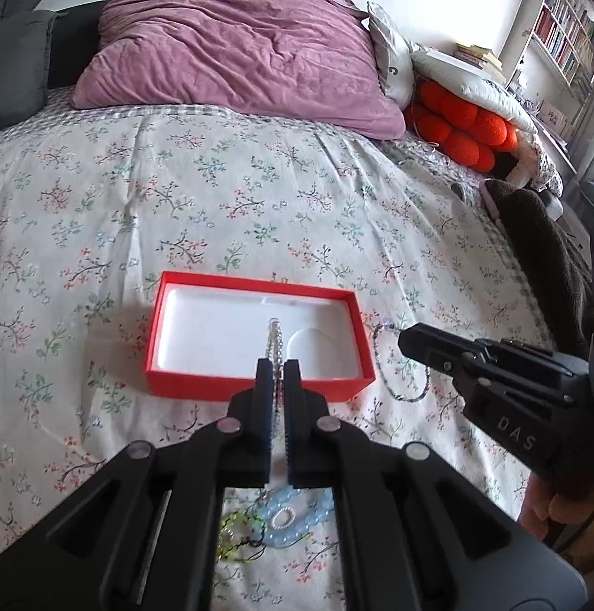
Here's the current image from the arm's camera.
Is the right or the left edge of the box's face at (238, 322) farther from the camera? right
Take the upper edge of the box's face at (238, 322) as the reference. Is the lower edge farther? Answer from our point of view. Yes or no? no
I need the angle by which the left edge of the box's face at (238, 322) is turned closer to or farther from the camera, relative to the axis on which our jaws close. closer by 14 degrees
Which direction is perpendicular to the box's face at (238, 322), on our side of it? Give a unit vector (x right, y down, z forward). x=0.31, y=-0.46, z=-0.83
